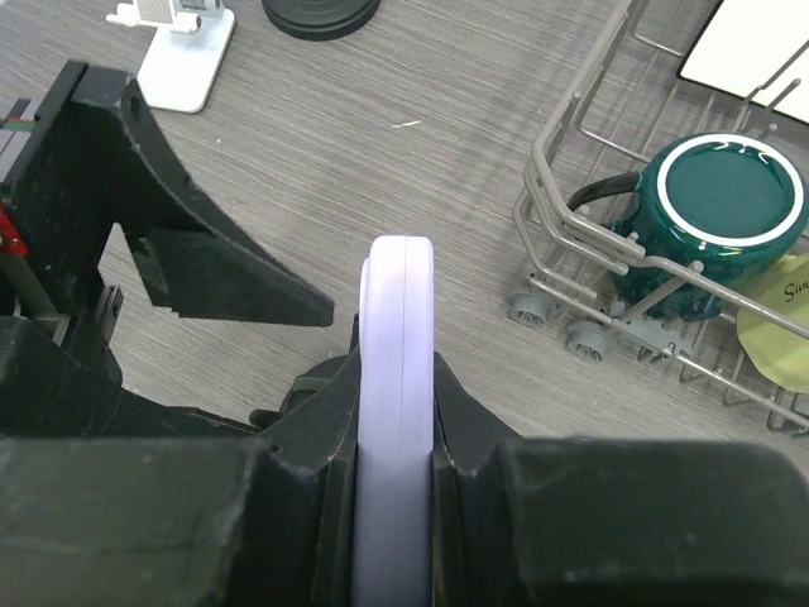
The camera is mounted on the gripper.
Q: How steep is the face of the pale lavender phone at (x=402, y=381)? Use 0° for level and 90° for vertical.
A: 11°
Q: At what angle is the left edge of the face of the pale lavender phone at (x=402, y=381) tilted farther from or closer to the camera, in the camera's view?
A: 5° closer
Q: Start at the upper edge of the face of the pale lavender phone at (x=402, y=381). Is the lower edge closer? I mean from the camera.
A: yes
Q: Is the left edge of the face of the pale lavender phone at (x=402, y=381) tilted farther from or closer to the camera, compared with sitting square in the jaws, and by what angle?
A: 5° closer
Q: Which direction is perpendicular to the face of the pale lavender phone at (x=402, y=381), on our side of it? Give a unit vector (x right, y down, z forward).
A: (0.08, -0.42, -0.90)
